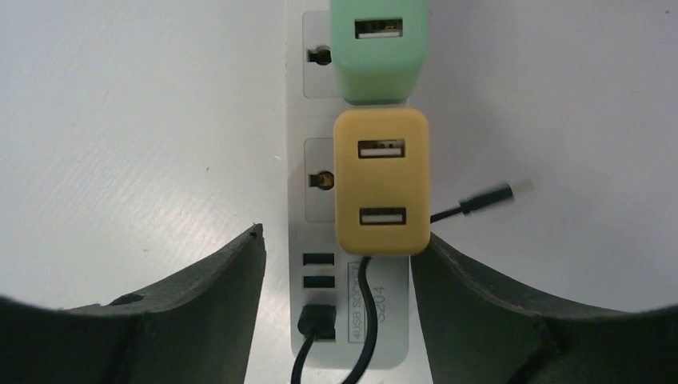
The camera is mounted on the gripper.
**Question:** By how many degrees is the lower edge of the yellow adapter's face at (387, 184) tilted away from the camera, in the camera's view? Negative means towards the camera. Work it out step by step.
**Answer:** Normal (right, down, forward): (-0.05, 0.10, -0.99)
Result: 5

